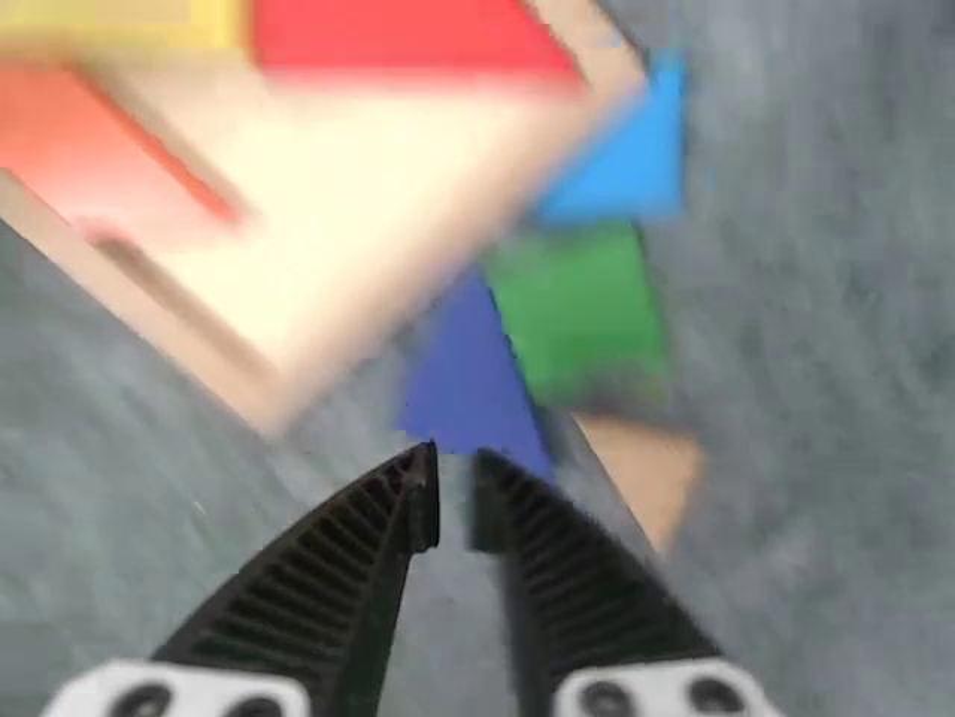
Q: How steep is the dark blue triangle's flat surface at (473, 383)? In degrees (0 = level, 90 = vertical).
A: 3 degrees
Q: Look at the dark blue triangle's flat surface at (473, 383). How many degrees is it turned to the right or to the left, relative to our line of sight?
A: To the right by 3 degrees
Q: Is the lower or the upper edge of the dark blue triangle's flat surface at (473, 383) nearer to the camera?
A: The upper edge
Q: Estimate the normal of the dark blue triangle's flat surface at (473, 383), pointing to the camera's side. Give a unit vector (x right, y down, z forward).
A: x=0.06, y=0.28, z=-0.96
